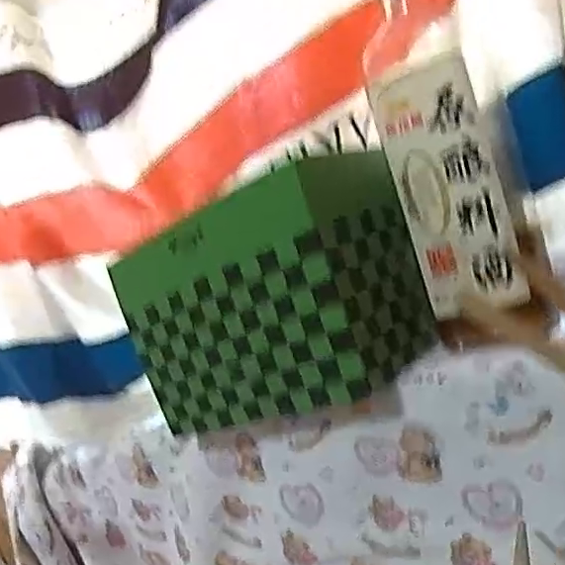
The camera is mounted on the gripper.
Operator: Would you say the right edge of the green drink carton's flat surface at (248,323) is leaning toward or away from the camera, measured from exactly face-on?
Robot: toward
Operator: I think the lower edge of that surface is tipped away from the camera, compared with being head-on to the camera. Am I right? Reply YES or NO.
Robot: YES
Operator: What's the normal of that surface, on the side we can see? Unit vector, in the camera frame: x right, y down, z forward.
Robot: (-0.58, 0.26, -0.77)
